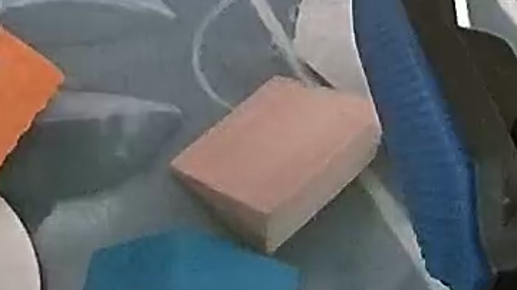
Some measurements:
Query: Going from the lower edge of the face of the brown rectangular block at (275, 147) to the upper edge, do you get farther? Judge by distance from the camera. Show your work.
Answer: Normal (right, down, forward): x=-0.16, y=-0.52, z=-0.84
Result: yes
